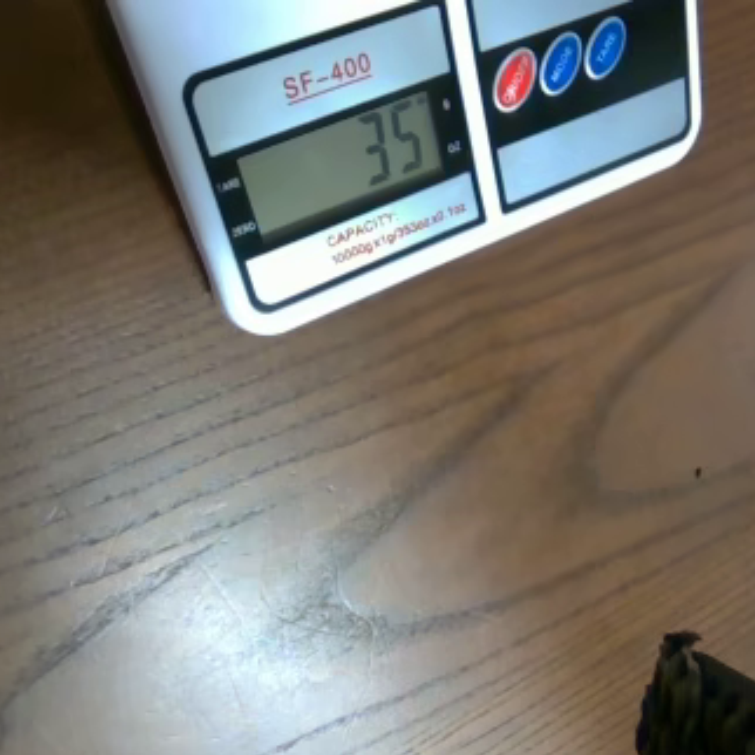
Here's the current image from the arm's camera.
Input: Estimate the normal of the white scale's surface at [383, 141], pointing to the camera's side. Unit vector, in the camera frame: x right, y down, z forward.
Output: (0.47, 0.26, -0.84)
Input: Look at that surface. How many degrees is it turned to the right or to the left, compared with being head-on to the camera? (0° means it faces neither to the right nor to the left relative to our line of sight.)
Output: right by 28°
